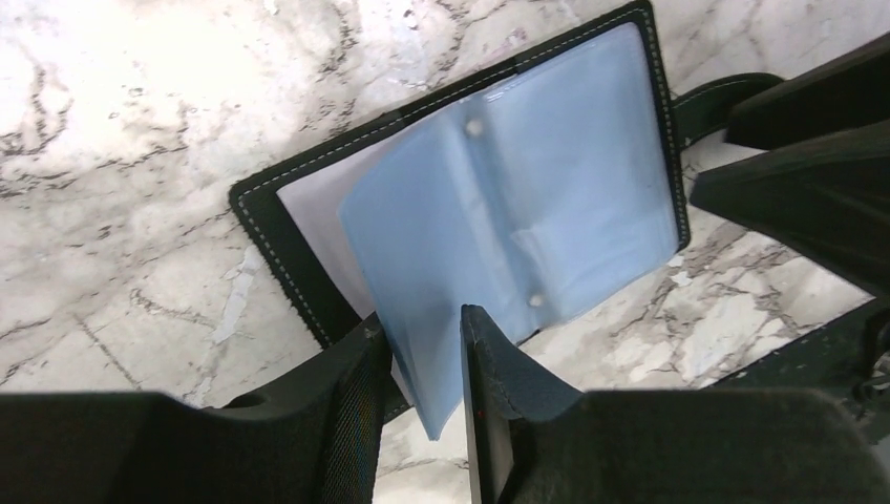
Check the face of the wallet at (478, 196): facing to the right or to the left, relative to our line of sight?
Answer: right
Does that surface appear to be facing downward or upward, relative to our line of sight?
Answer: down
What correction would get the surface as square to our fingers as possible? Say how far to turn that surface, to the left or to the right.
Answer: turn it left by 19°
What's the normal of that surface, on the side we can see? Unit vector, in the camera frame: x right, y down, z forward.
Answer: [0.28, 0.27, -0.92]
